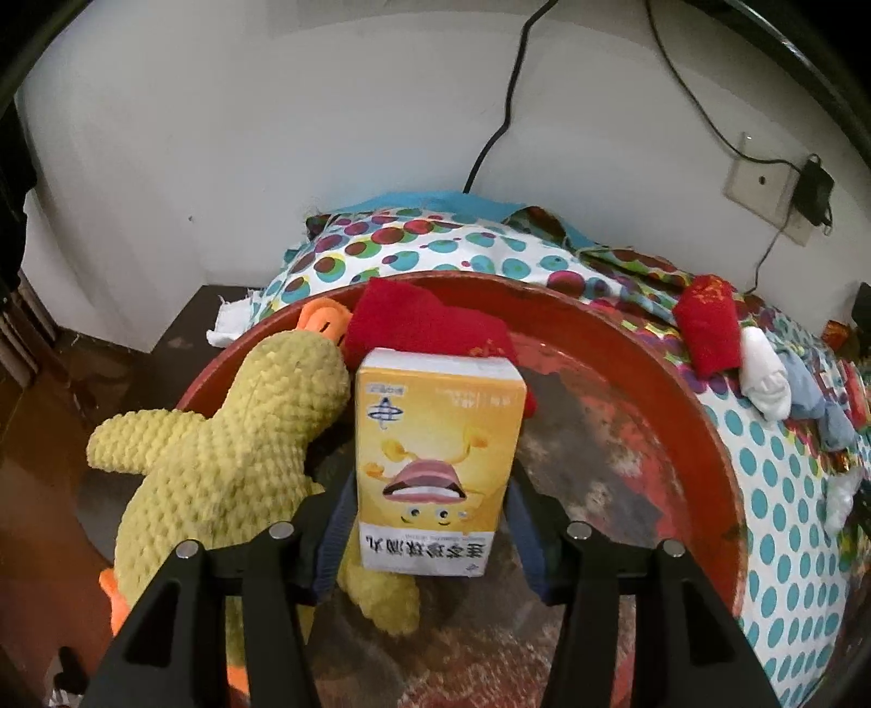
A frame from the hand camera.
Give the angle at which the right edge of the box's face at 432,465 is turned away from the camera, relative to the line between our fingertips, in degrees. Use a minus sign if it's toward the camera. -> -4
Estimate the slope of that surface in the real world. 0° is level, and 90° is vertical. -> 49°
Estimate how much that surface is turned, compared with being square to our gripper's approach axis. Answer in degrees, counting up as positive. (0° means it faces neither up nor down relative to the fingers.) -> 2
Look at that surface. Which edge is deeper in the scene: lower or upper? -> the lower edge
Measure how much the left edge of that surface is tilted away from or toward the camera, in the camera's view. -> away from the camera by 3°
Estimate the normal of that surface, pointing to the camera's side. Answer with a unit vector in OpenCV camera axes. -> (-0.04, 0.16, -0.99)
